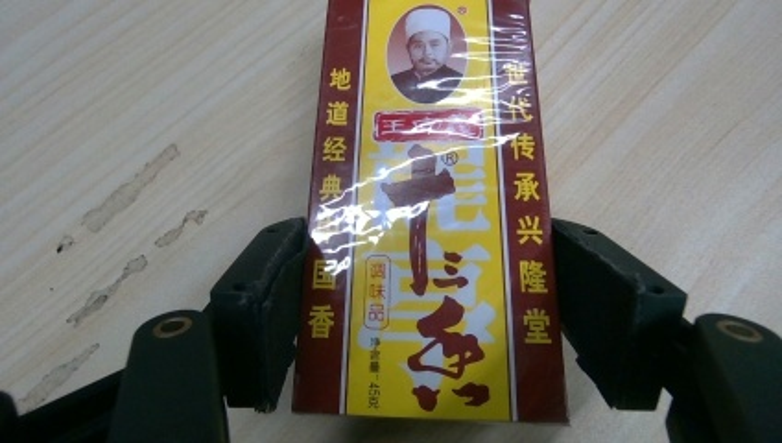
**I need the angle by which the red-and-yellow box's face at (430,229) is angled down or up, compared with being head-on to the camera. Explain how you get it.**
Normal (right, down, forward): [-0.05, -0.30, -0.95]
Result: Up by 16°

